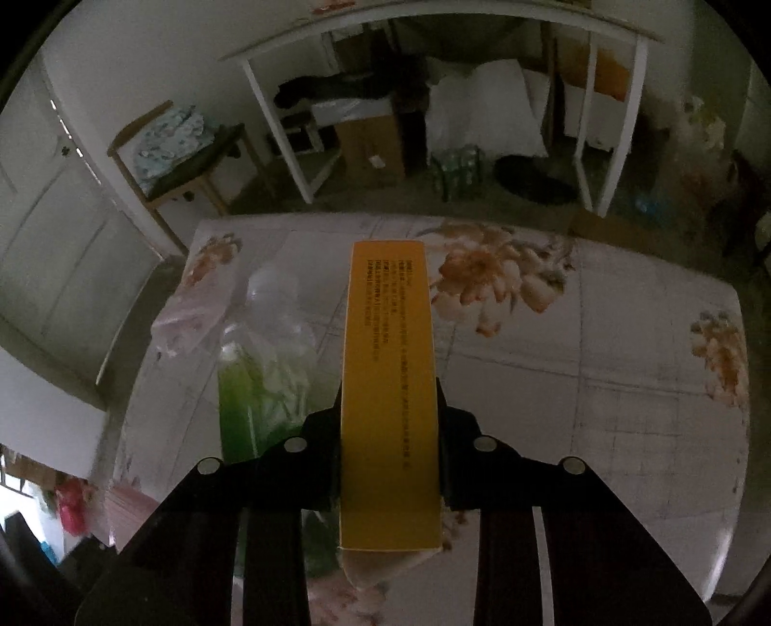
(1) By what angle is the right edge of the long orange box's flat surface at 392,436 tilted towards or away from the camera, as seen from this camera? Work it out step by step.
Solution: Normal (right, down, forward): x=-0.03, y=-0.50, z=-0.87
Result: 1° towards
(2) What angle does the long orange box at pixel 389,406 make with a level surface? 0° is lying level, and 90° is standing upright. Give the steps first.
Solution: Ends: lower 392,569; upper 388,240
Axis, upper to lower (right, down, forward): x=0.00, y=0.87, z=-0.50
Up: x=-0.20, y=-0.50, z=-0.84
Result: 1°
